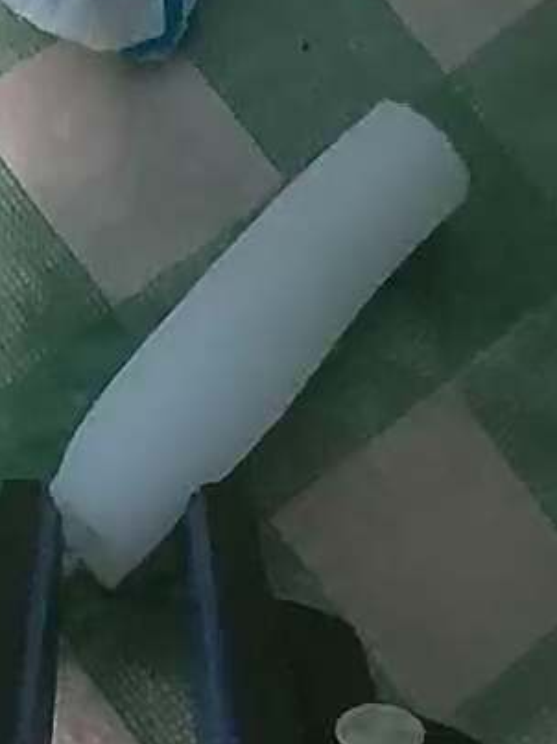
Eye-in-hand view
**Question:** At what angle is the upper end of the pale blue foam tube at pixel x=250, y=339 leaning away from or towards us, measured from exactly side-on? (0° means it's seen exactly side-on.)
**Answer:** Away by 22 degrees.

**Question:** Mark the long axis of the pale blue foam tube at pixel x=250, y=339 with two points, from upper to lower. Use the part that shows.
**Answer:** x=429, y=122 and x=66, y=551

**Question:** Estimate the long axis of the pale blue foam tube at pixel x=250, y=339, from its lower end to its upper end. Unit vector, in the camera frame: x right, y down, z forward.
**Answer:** [0.60, -0.72, 0.35]

